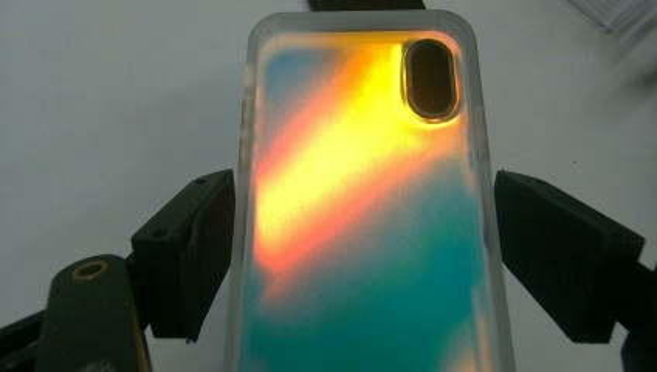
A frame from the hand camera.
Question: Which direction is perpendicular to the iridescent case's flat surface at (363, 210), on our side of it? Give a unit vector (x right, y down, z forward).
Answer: x=-0.03, y=-0.24, z=-0.97

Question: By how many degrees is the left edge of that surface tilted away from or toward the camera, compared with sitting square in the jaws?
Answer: 2° away.

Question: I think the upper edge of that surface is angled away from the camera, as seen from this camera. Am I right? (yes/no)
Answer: Yes.

